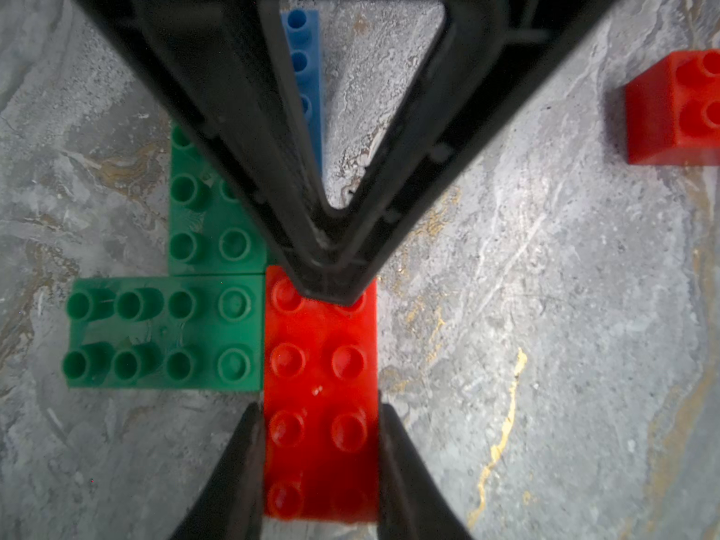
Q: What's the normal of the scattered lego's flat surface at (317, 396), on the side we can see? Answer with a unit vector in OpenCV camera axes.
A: (0.07, -0.11, -0.99)
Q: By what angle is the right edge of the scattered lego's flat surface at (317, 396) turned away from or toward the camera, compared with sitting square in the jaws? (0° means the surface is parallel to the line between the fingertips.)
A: Toward by 3 deg
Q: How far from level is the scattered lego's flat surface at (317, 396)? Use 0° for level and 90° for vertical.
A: 5 deg
